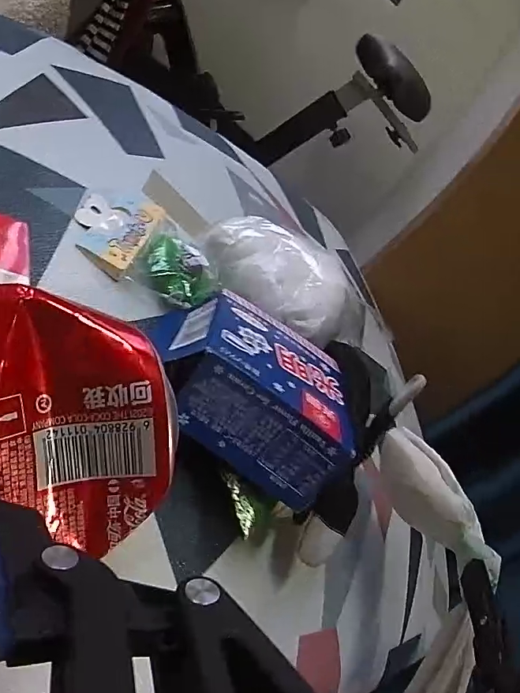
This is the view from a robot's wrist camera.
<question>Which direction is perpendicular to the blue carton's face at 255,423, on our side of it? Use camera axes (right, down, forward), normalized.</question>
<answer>[-0.10, 0.46, -0.88]</answer>
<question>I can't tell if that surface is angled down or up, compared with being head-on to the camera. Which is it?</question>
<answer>down</answer>
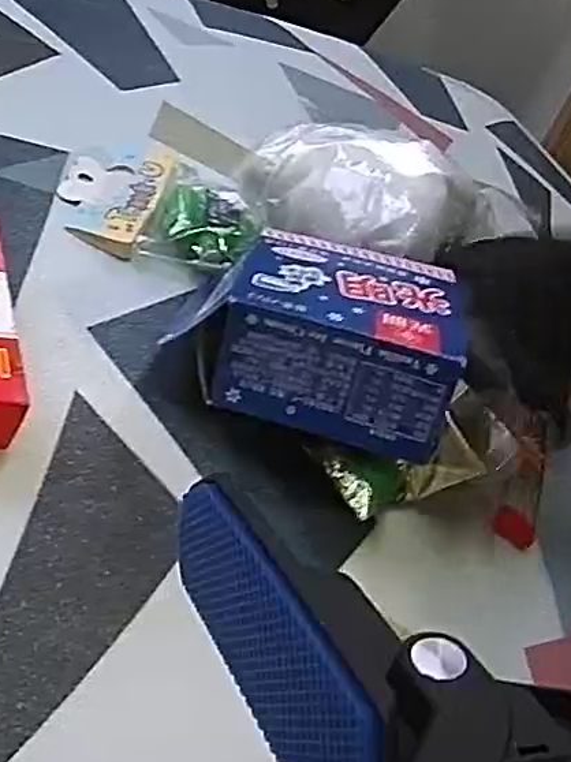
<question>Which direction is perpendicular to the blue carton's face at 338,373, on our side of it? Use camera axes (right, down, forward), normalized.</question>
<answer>[-0.16, 0.49, -0.86]</answer>
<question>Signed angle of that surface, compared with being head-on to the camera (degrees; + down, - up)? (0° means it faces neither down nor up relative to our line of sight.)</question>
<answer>29</answer>
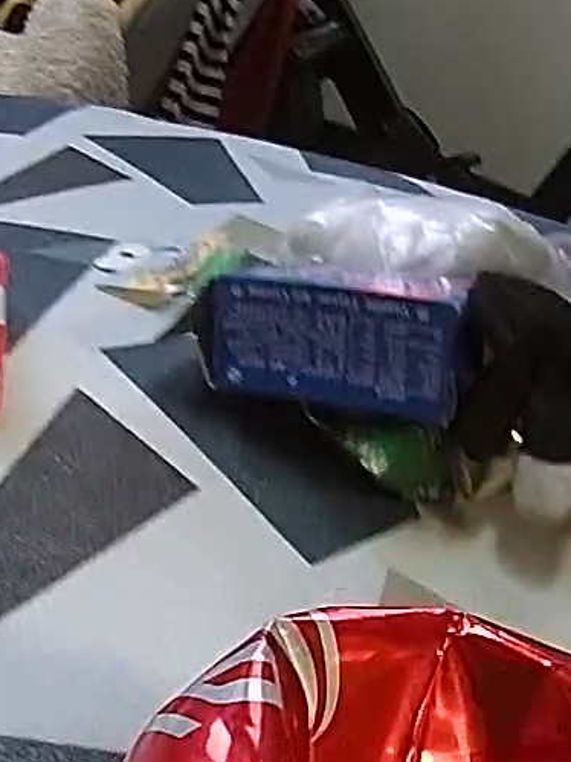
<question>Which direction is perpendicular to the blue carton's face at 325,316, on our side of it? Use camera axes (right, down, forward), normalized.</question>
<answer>[-0.35, 0.23, -0.91]</answer>
